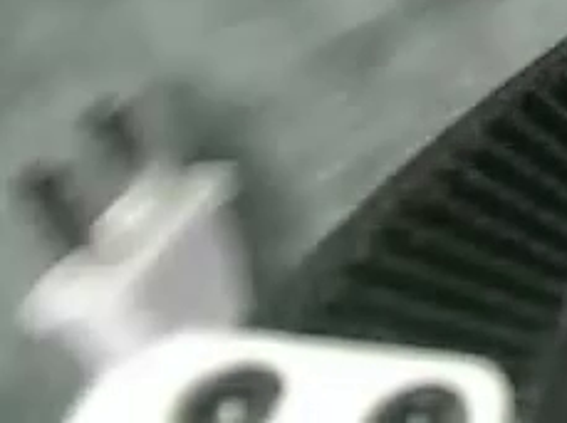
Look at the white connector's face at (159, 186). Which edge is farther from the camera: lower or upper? the lower edge
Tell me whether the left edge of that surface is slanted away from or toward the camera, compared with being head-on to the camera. away from the camera
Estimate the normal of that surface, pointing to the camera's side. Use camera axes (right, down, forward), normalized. [-0.27, 0.33, -0.90]
